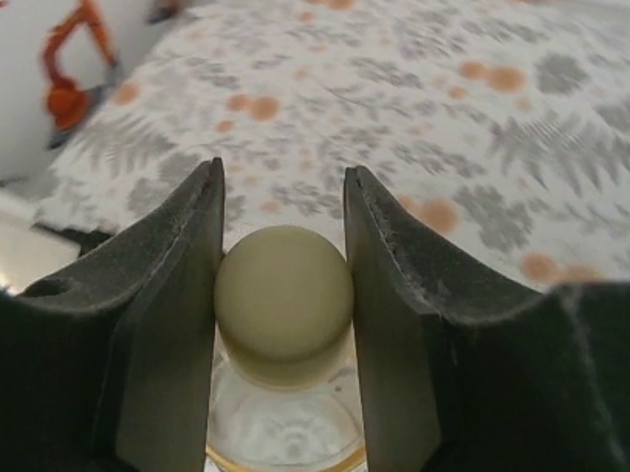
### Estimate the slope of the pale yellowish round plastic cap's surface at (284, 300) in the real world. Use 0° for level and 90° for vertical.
14 degrees.

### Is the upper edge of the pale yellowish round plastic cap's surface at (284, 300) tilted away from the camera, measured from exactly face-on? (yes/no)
Yes.

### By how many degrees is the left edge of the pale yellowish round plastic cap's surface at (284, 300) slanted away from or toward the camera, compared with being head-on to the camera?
6 degrees away.

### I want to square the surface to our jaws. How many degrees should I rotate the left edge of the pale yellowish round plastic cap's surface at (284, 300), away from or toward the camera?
Turn it 5 degrees toward the camera.

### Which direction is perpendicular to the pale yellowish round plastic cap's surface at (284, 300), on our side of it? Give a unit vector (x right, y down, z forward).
x=-0.05, y=-0.29, z=-0.96

